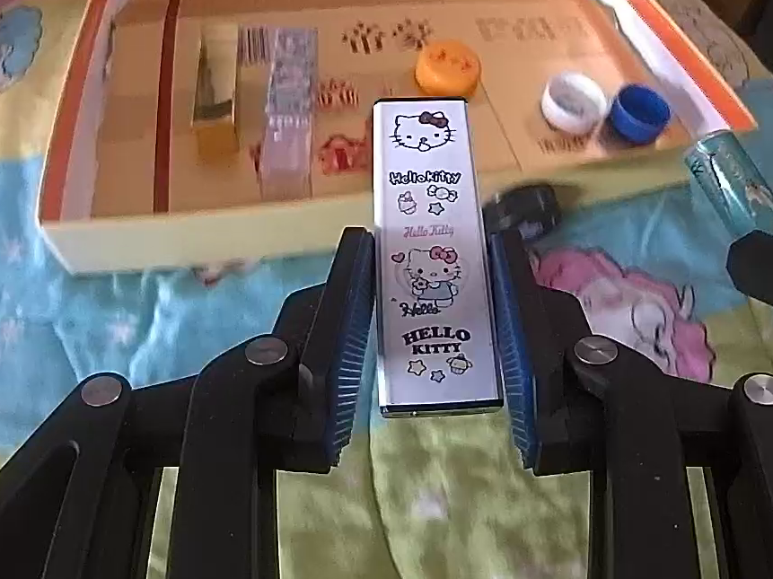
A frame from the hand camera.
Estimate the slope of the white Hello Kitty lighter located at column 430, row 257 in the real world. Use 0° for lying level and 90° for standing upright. 9 degrees
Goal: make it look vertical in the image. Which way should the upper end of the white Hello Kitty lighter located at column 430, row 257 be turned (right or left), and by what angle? turn it 3 degrees right
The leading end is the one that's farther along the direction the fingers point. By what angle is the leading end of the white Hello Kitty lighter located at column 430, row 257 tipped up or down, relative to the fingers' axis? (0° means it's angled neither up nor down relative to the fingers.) 38 degrees up
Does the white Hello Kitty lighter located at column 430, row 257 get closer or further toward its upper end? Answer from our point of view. further
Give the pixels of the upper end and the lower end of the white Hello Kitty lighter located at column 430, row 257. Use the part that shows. column 421, row 99 and column 439, row 413
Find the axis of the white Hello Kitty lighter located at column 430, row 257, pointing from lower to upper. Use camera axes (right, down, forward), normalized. [-0.02, -0.95, 0.30]
